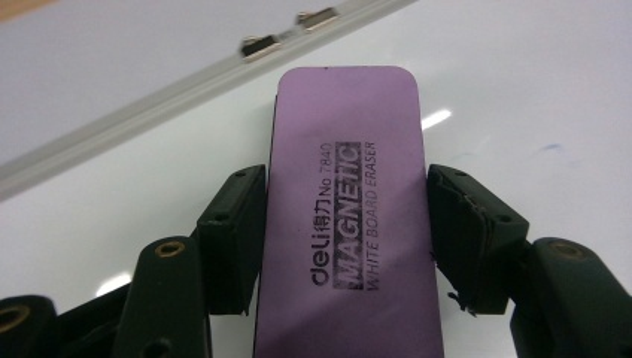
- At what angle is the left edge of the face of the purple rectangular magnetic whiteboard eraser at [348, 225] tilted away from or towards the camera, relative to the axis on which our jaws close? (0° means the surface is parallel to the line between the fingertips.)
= away by 3°
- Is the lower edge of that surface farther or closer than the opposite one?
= closer
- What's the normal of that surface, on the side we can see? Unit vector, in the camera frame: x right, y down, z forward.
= (-0.05, -0.40, -0.92)
